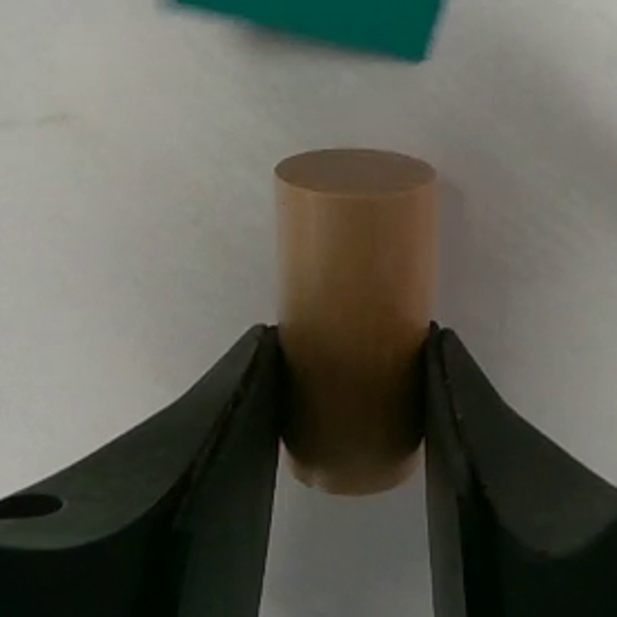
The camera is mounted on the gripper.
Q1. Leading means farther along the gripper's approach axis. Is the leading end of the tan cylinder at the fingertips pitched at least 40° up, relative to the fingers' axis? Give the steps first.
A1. Ends: upper (359,151); lower (348,493)
Axis, lower to upper (right, down, forward): [0.01, -0.92, -0.40]
Fingers: [0.06, -0.81, 0.58]
Result: yes

